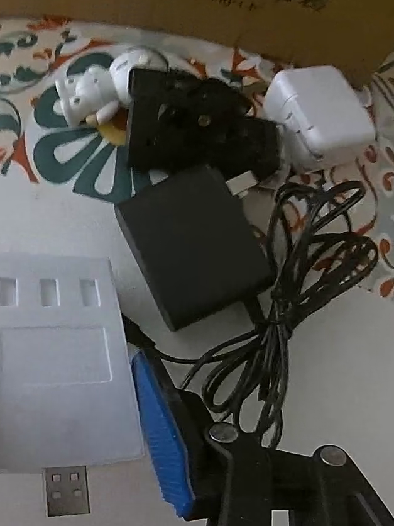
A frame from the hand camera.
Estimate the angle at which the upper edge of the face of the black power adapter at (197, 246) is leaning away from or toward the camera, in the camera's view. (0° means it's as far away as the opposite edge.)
10° away from the camera
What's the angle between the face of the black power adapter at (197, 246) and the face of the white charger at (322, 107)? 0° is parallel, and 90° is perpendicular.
8°
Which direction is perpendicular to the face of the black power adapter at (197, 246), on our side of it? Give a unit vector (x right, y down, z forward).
x=0.09, y=-0.14, z=-0.99
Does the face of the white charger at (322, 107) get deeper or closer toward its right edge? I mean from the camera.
deeper
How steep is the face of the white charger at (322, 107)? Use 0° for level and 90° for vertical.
1°
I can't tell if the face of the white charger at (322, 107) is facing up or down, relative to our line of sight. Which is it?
up
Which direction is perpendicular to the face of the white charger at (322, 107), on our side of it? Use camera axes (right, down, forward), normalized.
x=0.20, y=-0.21, z=-0.96
